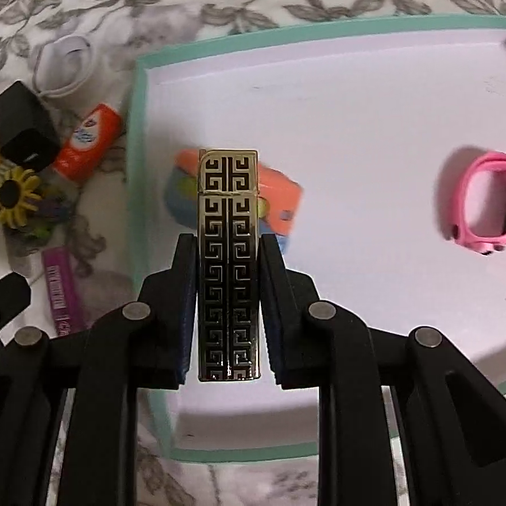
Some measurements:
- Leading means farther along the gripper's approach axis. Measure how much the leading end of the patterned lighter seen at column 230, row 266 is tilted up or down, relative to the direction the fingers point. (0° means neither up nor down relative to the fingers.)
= up by 60 degrees
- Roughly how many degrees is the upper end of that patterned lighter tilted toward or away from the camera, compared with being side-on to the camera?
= toward the camera by 4 degrees
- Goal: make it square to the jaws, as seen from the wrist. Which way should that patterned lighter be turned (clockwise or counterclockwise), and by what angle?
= turn it clockwise by 2 degrees
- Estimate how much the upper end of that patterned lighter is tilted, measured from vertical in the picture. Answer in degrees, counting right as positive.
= -2
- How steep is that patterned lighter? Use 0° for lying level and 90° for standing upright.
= 6 degrees
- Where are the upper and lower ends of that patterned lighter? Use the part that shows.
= column 226, row 149 and column 233, row 382
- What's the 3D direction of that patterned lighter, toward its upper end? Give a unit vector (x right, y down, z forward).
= (-0.04, -1.00, -0.02)
